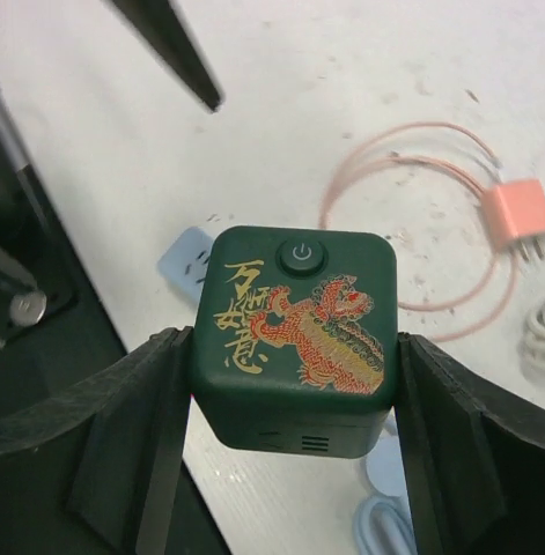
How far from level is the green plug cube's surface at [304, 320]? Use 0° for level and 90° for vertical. 19°
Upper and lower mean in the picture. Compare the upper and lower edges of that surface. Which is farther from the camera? Upper
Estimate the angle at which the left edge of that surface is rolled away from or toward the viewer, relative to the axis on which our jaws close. 1° away
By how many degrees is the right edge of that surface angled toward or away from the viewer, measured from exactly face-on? 0°
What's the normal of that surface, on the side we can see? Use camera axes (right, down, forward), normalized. (-0.06, -0.56, -0.83)
